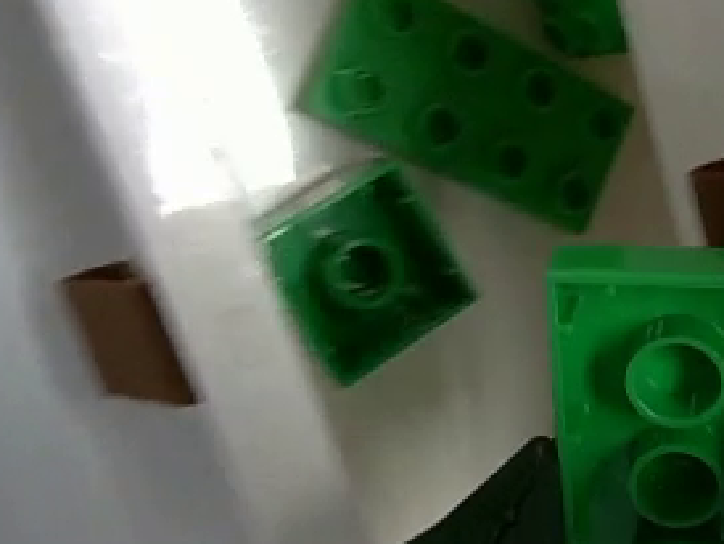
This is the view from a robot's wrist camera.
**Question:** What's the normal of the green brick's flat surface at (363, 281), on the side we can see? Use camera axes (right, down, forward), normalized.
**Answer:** x=0.28, y=-0.02, z=-0.96

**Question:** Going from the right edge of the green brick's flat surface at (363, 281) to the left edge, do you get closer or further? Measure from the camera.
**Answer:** Closer

